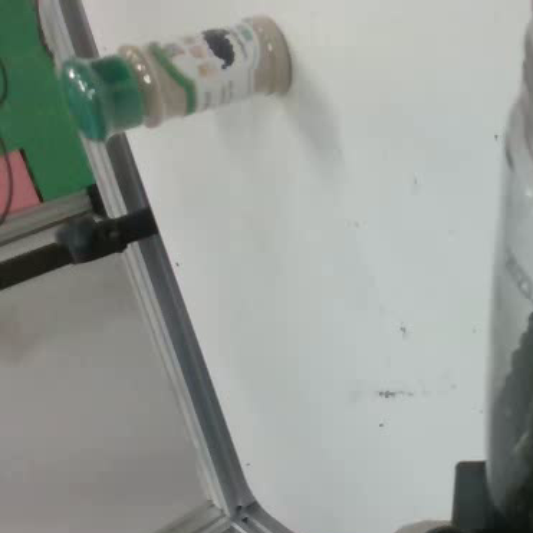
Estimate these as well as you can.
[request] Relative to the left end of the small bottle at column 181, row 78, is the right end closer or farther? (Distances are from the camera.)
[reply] Farther
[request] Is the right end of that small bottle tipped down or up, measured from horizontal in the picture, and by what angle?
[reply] Up by 15 degrees
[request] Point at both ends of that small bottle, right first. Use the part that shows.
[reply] column 288, row 49 and column 69, row 108
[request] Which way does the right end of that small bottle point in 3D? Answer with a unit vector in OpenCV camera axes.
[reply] [0.84, -0.37, 0.40]
